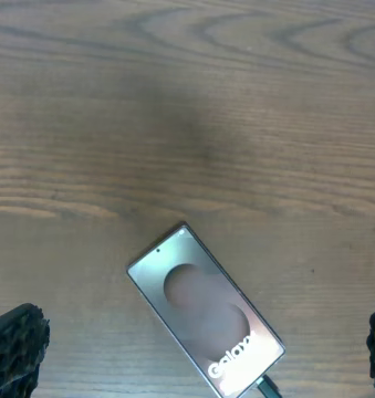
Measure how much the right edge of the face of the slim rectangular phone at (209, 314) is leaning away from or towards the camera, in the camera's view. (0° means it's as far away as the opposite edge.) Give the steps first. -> Normal (right, down, forward): x=0.03, y=-0.26, z=-0.97
Result: 5° away
